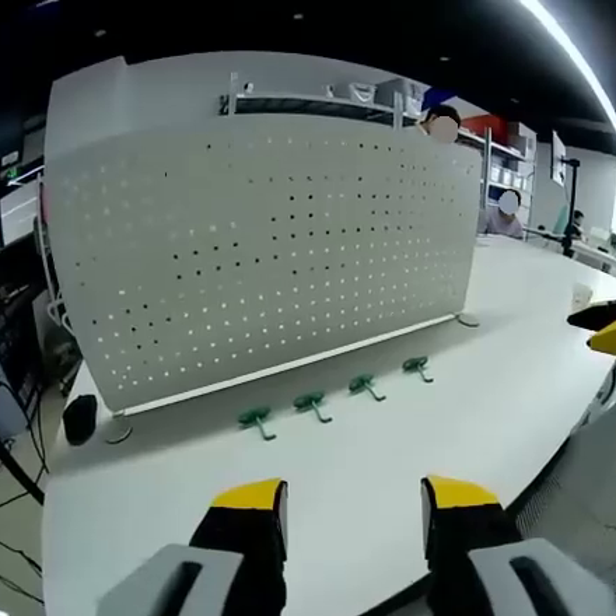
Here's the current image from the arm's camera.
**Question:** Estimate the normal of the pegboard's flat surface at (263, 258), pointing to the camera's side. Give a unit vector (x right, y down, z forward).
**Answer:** x=0.40, y=0.35, z=-0.85

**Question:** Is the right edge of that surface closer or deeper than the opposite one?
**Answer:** Deeper

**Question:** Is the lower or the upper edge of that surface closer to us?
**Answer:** Upper

